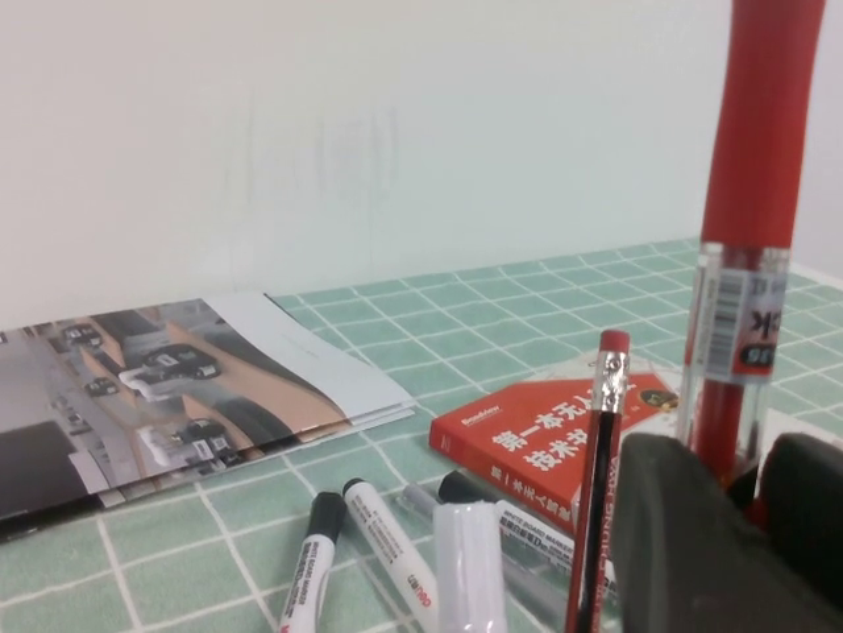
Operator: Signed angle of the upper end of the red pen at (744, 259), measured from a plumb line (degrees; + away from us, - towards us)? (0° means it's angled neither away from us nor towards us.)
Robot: 12
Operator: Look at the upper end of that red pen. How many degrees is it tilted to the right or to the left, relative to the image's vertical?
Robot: To the right by 8°
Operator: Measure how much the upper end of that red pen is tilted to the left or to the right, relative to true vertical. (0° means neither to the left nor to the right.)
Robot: To the left by 6°
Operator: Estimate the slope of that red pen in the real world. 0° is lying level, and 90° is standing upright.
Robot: 77°
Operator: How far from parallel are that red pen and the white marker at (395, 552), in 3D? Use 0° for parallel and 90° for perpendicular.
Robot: 79°
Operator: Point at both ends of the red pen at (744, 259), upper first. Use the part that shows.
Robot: (780, 0) and (711, 500)
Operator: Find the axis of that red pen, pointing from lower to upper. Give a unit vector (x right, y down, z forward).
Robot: (0.06, -0.98, -0.17)
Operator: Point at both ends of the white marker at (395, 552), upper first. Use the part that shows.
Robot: (349, 480) and (442, 628)
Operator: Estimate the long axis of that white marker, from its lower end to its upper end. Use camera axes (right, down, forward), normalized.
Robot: (-0.42, -0.37, 0.83)
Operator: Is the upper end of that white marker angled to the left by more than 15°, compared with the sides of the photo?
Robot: Yes
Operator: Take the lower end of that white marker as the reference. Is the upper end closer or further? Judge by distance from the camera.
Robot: Further
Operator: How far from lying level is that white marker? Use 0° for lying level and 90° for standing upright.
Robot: 1°
